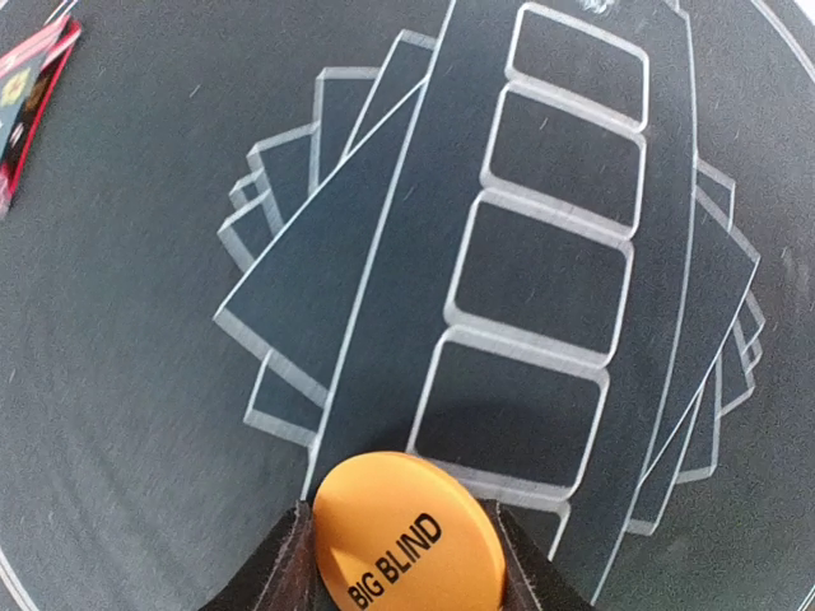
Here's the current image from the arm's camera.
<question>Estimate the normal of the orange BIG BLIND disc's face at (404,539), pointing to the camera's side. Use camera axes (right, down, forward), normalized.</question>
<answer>[-0.49, -0.10, -0.87]</answer>
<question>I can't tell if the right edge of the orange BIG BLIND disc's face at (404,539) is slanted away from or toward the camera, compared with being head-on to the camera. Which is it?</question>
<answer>Toward</answer>
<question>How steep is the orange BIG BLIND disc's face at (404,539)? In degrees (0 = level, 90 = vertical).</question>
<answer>34°</answer>
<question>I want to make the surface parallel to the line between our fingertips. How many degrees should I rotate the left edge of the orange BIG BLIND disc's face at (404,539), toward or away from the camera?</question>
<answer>Turn it toward the camera by 30°</answer>
